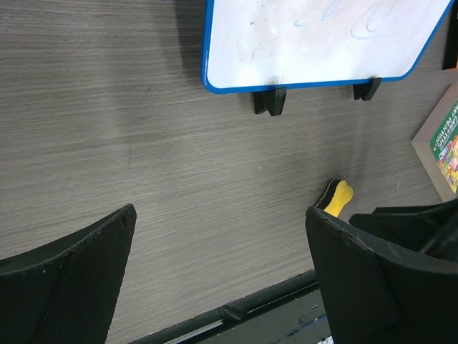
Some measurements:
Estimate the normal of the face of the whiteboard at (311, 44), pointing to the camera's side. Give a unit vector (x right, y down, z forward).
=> x=0.42, y=0.62, z=-0.66
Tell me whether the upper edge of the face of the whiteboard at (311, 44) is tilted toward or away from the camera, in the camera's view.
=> toward
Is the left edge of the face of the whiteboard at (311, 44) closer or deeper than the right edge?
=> closer
